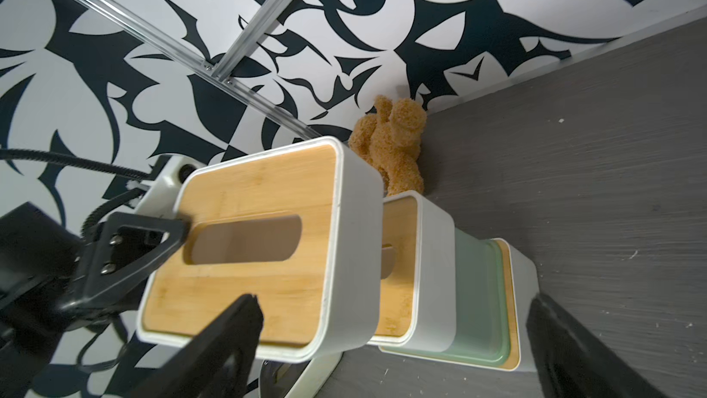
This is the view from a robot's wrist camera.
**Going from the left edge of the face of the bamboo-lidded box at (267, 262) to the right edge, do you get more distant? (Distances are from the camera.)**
no

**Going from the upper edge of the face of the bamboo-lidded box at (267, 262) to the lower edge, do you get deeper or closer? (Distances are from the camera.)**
closer

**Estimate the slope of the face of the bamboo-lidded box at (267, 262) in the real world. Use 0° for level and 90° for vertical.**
20 degrees

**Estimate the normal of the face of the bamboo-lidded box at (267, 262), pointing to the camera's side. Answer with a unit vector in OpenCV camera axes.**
x=-0.57, y=-0.21, z=-0.79

